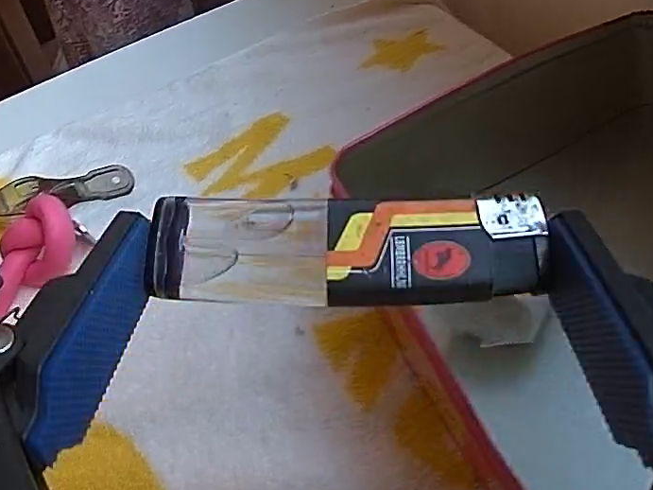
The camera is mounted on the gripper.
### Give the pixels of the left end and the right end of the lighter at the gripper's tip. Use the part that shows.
150,244 and 548,250

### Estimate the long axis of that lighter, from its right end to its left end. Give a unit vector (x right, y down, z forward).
(-1.00, -0.02, 0.08)

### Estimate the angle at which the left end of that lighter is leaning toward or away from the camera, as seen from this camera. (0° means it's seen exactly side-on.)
2 degrees away from the camera

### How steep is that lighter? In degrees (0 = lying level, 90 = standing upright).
14 degrees

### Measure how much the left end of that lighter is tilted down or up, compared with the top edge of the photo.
1 degree up

